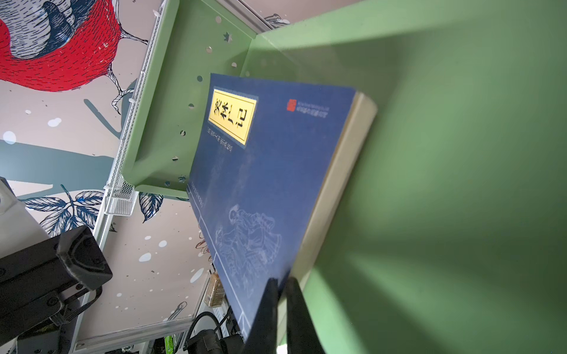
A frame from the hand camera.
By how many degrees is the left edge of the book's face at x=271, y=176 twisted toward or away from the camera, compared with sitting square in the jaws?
Away by 51 degrees
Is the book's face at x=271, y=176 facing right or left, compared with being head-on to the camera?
Left
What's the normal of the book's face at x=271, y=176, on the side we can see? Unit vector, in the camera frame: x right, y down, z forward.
(-0.77, -0.15, -0.62)
